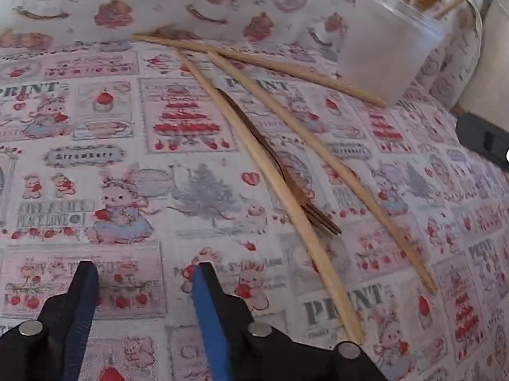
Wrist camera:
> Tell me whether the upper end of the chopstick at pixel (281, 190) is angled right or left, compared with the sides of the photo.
left
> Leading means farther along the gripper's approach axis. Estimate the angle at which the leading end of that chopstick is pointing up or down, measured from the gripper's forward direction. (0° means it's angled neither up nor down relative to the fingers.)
up by 40°
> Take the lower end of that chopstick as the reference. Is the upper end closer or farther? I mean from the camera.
farther
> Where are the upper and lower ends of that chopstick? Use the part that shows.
(178, 50) and (361, 343)
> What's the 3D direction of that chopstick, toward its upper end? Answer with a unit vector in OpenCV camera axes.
x=-0.48, y=-0.78, z=0.39
